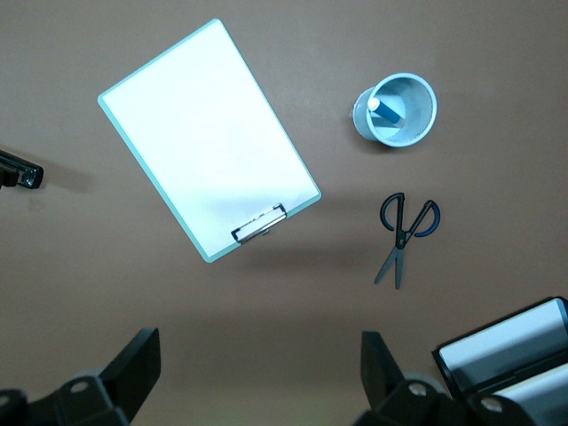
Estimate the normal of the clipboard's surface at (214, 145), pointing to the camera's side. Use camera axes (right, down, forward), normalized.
(-0.01, 0.20, -0.98)

